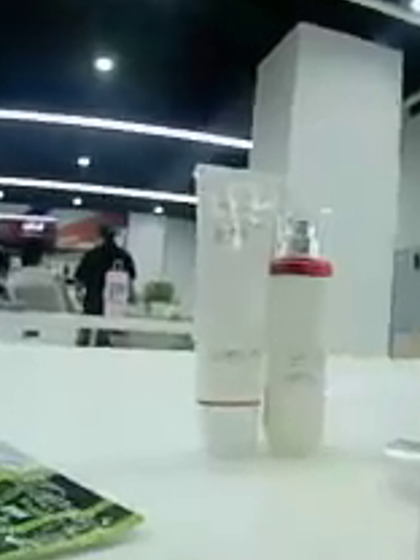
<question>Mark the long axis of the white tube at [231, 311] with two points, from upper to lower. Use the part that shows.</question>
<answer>[240, 167] and [226, 456]</answer>
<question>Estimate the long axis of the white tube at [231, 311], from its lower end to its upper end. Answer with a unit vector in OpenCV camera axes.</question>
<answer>[0.06, -0.99, 0.09]</answer>
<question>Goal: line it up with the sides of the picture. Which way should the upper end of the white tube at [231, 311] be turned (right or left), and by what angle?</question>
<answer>Turn it 3 deg left</answer>
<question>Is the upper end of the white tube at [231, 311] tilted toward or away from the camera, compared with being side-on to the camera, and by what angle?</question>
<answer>2 deg away from the camera</answer>
